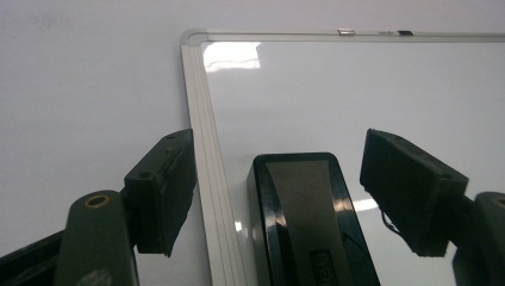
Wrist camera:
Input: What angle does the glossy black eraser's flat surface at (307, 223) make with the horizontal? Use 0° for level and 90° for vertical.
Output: 0°.
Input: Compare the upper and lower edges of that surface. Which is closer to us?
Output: The lower edge.
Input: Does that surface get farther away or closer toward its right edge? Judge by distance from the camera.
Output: Farther away.
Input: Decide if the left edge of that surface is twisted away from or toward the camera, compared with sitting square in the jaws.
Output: Toward the camera.
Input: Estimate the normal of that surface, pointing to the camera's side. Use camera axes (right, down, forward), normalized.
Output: [0.14, -0.55, -0.82]
